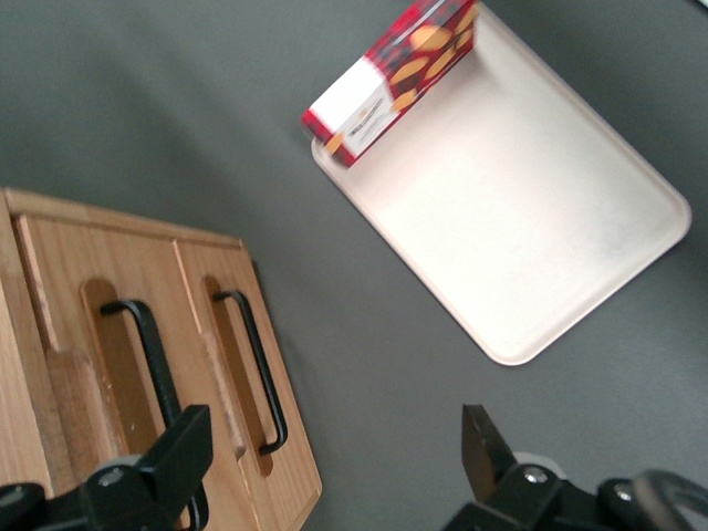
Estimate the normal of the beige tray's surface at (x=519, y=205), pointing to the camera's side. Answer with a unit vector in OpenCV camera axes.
x=-0.23, y=-0.01, z=-0.97
